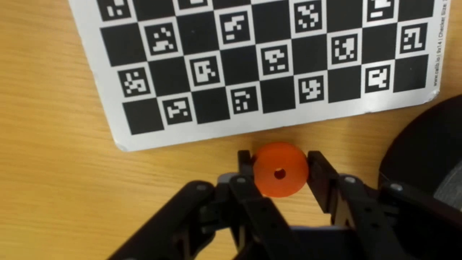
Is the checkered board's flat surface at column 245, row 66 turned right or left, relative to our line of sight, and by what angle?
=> right by 7 deg
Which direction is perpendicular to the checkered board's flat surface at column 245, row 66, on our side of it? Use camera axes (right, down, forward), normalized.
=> x=0.07, y=0.32, z=-0.95
